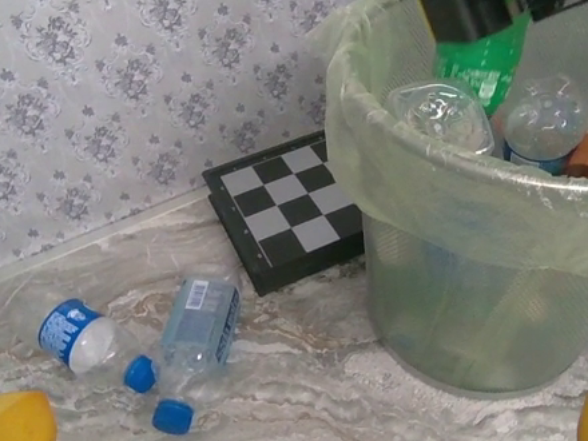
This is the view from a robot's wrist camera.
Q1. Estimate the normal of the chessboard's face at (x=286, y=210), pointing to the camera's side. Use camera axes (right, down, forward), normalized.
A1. [-0.08, -0.69, -0.72]

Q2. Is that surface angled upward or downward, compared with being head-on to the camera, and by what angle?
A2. up by 45 degrees

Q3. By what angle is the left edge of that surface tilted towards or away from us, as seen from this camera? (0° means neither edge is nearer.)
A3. away by 8 degrees

